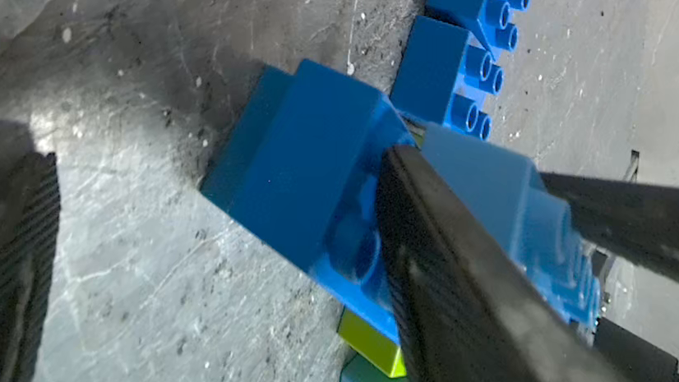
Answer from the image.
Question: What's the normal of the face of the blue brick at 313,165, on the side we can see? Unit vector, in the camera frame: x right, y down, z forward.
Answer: [-0.31, -0.26, -0.92]

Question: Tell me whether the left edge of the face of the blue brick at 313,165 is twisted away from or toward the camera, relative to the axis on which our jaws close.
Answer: Away

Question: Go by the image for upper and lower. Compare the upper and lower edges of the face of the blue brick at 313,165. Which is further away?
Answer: Upper

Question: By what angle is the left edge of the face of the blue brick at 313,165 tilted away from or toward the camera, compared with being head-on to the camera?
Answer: Away by 21 degrees

